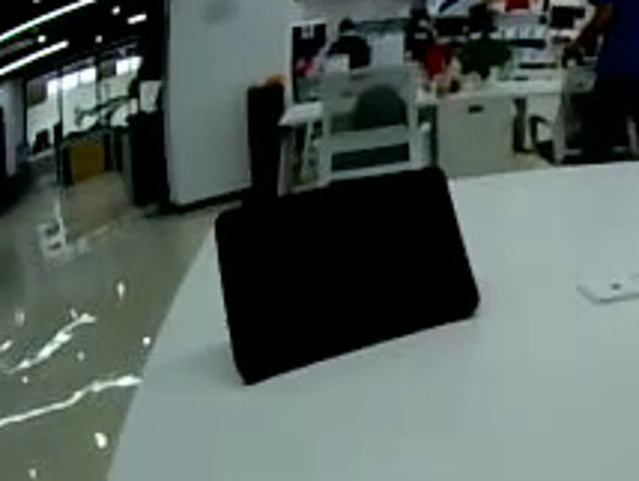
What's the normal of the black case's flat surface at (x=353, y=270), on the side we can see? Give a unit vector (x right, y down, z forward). (0.02, -0.33, -0.95)
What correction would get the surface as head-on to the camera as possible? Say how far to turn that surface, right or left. turn it 4° left
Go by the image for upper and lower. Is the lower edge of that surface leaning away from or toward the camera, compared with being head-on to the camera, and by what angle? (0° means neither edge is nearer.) 17° toward
